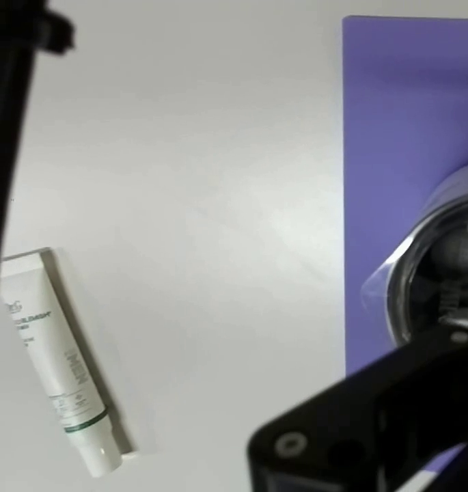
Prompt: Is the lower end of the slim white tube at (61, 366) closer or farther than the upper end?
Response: farther

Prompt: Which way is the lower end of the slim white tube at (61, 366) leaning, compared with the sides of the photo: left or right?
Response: right

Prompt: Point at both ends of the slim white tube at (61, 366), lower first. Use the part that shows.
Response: (108, 472) and (12, 258)

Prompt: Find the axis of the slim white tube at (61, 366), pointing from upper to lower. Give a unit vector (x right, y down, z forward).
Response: (0.30, 0.95, 0.10)

